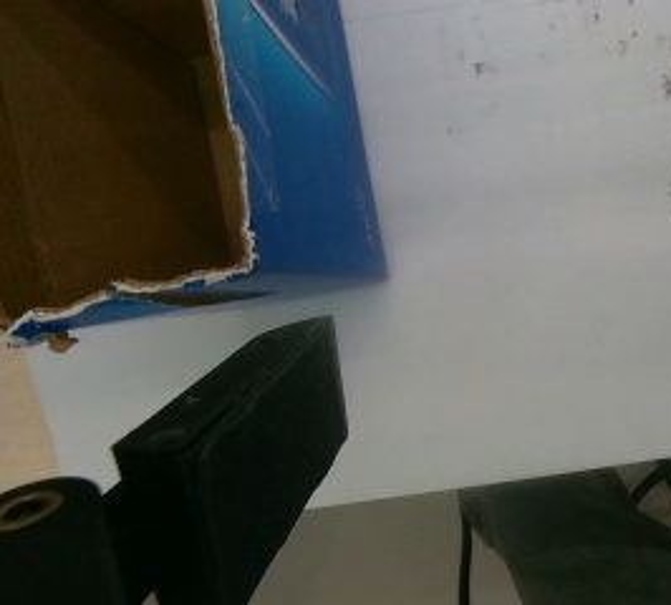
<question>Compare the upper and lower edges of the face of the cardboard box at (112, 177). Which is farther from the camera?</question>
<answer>the upper edge</answer>
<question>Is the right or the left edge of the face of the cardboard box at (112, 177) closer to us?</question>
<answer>the left edge</answer>
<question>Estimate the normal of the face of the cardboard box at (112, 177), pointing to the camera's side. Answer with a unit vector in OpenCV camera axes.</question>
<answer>x=0.92, y=-0.16, z=-0.37</answer>
